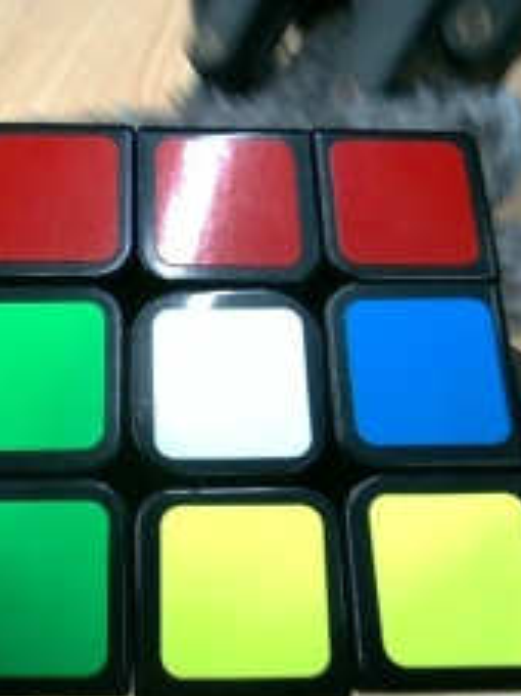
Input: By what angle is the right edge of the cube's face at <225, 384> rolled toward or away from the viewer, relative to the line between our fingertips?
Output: 0°.
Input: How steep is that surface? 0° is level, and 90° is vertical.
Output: 26°.
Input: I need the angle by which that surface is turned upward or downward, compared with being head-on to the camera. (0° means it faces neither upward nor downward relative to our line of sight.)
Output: Upward by 12°.
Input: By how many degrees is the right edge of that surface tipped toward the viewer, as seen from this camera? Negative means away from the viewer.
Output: -6
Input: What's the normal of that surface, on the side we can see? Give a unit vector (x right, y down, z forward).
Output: [0.16, -0.26, -0.95]
